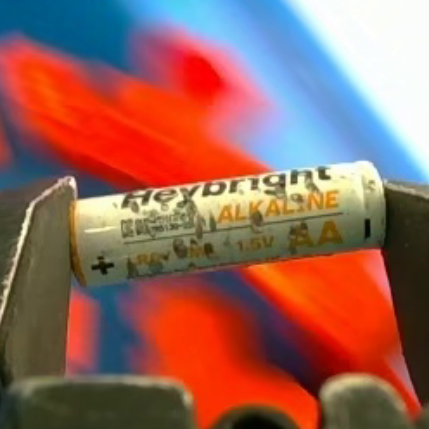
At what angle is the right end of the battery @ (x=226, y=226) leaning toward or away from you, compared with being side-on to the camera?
3 deg toward me
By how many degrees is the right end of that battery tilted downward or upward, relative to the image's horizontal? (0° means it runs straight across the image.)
8 deg upward
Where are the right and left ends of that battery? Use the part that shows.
(x=386, y=203) and (x=70, y=248)
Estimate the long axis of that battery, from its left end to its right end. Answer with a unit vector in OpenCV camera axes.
[0.99, -0.14, -0.06]
